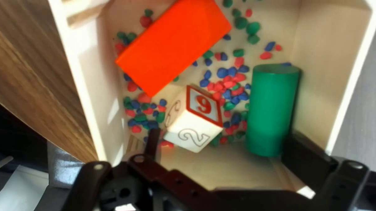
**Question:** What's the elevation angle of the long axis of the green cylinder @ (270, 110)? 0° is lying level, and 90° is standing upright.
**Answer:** 7°

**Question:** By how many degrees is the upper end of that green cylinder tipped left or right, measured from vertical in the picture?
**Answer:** 8° right

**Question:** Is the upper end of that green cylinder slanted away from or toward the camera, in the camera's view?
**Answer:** Toward

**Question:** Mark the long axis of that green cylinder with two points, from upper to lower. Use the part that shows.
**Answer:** (277, 62) and (263, 156)

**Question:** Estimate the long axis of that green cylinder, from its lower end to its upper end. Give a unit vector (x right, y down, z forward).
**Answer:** x=-0.01, y=-0.93, z=-0.38

